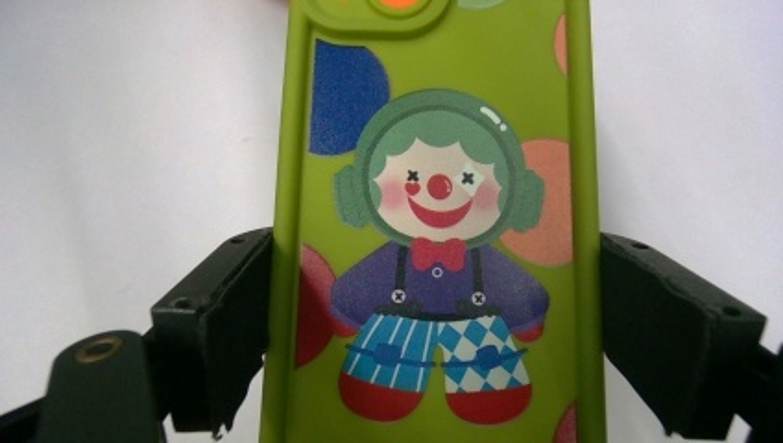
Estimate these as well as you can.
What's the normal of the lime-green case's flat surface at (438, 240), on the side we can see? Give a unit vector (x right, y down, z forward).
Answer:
[-0.01, -0.13, -0.99]
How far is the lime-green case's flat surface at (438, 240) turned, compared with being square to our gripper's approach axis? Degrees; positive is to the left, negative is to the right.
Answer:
1
